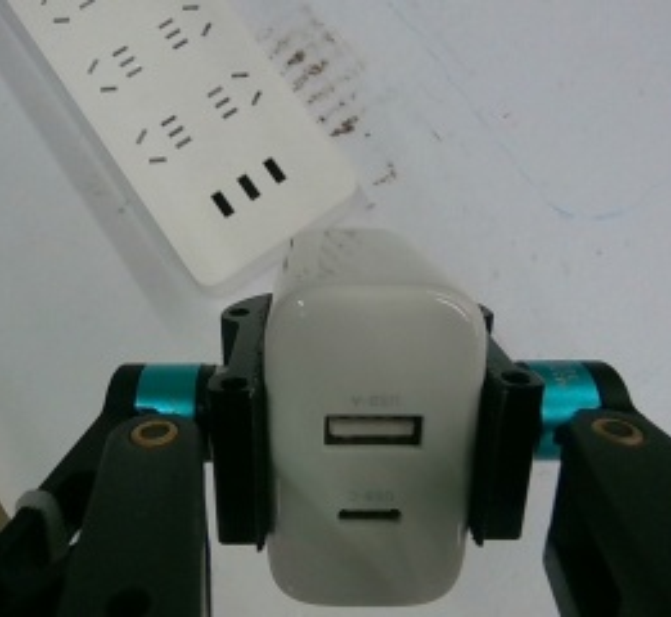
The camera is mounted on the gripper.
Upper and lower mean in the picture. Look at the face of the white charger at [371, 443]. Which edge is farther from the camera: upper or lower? Lower
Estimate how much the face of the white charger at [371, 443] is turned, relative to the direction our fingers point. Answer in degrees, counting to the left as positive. 1
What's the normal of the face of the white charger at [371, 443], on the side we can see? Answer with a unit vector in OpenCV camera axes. (0.07, 0.29, -0.96)
